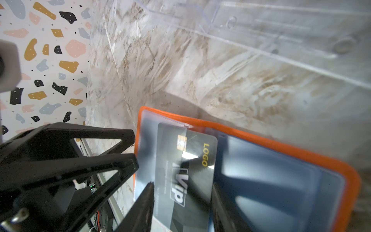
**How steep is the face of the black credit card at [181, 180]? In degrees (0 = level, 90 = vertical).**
12°

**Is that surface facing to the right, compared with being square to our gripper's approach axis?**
no

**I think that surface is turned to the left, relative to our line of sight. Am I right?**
yes

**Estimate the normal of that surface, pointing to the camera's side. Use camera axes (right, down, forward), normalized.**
x=-0.52, y=0.05, z=-0.86

